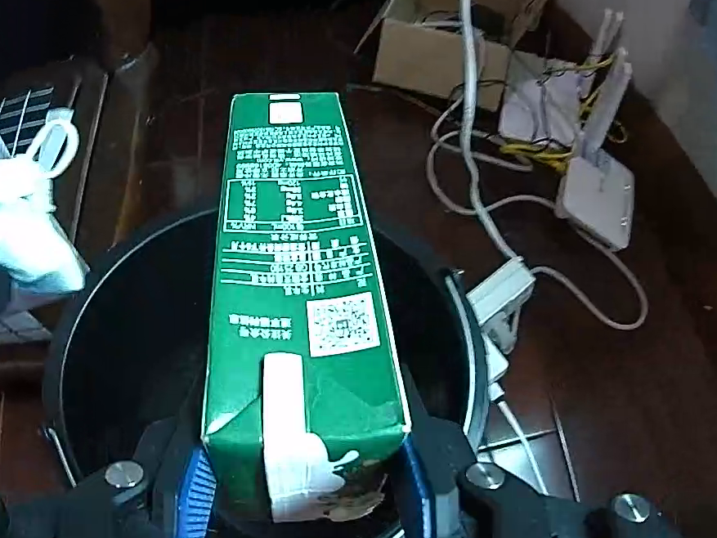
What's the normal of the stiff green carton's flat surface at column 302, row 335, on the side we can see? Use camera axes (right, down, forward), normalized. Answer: x=0.08, y=-0.69, z=-0.72
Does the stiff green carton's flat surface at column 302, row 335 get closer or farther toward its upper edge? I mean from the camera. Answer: farther
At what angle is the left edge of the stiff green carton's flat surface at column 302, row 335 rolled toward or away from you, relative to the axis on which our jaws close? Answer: away from me by 1°
